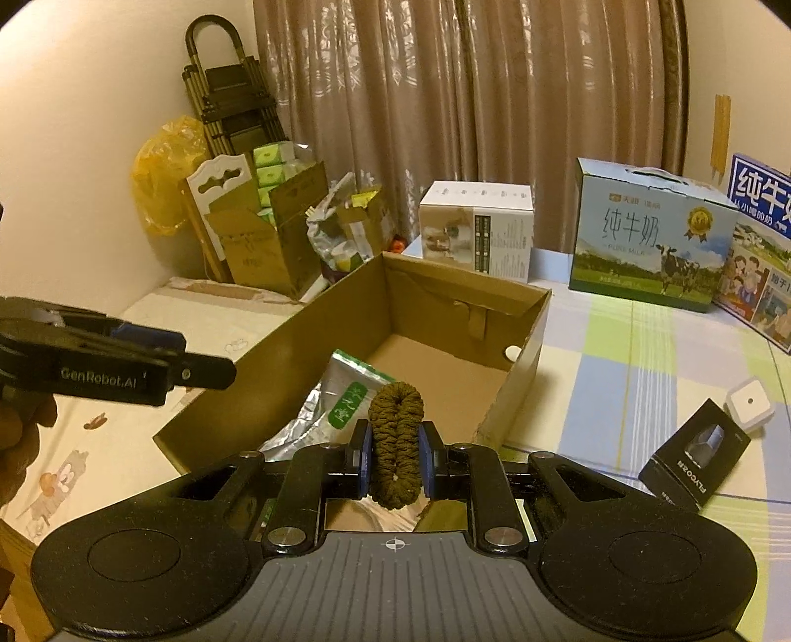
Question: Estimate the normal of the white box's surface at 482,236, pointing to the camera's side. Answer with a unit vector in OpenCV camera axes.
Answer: x=-0.27, y=0.60, z=-0.75

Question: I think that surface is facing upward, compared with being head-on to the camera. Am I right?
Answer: No

